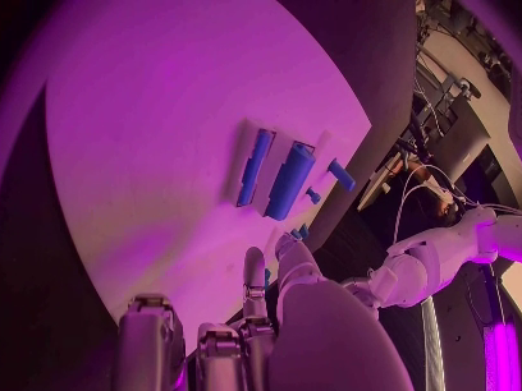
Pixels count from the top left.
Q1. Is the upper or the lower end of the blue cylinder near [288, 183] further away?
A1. Lower.

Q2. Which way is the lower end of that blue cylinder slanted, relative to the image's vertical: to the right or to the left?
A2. Left.

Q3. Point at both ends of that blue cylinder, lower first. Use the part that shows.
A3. [272, 218] and [305, 147]

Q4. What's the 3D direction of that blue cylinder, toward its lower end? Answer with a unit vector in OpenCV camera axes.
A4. (-0.35, 0.78, 0.51)

